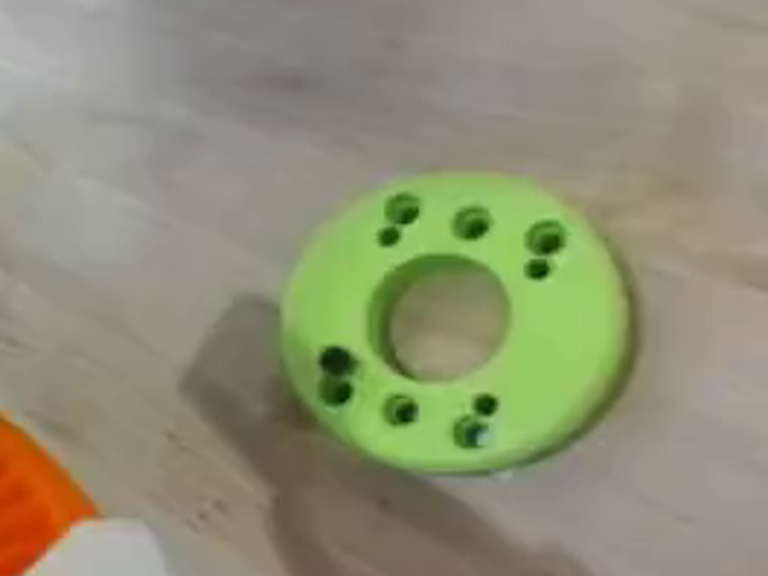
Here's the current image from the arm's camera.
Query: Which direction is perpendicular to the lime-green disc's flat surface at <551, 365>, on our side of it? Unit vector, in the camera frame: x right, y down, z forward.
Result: [-0.23, -0.22, -0.95]
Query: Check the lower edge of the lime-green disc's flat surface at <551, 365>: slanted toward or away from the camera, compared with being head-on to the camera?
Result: toward the camera
